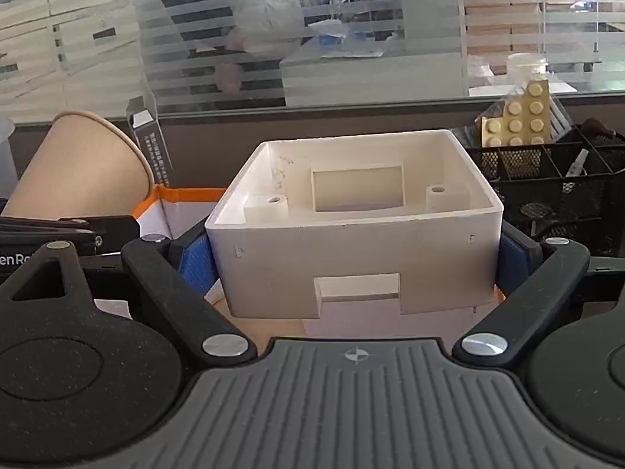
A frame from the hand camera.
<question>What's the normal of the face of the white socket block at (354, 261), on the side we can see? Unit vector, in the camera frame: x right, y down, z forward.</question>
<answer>[-0.07, 0.36, -0.93]</answer>
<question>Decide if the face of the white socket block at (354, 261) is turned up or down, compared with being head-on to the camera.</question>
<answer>Down.</answer>
